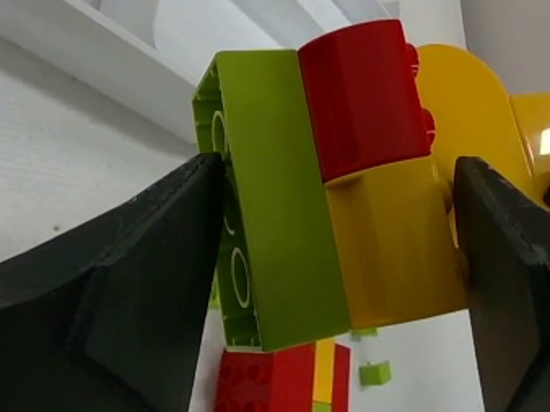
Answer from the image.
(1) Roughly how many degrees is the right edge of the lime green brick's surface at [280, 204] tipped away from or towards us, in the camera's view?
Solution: away from us by 6 degrees
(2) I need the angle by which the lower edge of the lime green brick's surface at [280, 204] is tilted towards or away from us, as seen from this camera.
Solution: towards us by 12 degrees
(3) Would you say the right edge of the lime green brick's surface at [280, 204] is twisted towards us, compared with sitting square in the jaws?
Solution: no
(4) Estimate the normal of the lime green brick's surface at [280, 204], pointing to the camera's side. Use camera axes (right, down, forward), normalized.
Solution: (0.10, -0.20, -0.97)
